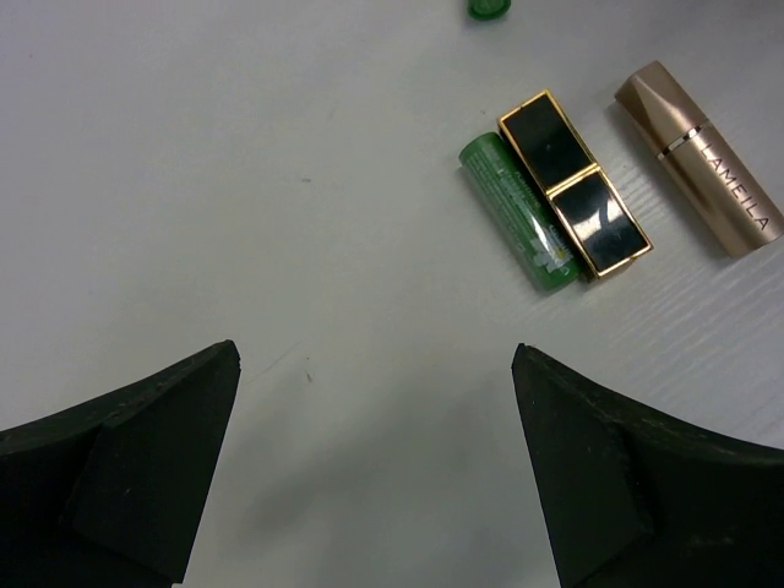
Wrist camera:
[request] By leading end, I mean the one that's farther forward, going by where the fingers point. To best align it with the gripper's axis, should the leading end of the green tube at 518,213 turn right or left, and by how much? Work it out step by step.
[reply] Ends: upper 473,140; lower 564,285
Axis, lower to upper (right, down, forward): x=-0.48, y=-0.86, z=0.16
Fingers: x=0.00, y=-0.76, z=0.65
Result: turn it right by 32°
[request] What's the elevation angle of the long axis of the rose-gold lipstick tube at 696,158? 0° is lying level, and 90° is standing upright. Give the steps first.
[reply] Ends: upper 633,74; lower 762,246
Axis, lower to upper (right, down, forward): x=-0.50, y=-0.85, z=0.16
Up: x=-0.25, y=-0.06, z=-0.97
Result: 1°
